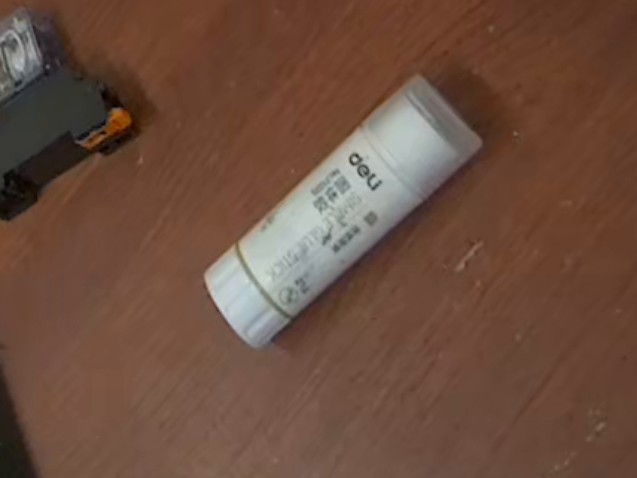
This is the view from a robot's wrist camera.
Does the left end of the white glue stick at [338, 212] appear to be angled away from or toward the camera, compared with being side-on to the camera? Away.
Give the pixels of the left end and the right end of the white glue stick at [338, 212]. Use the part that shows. [225, 317] and [450, 106]
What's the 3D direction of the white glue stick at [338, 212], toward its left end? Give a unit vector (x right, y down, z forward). x=-0.74, y=0.64, z=0.21
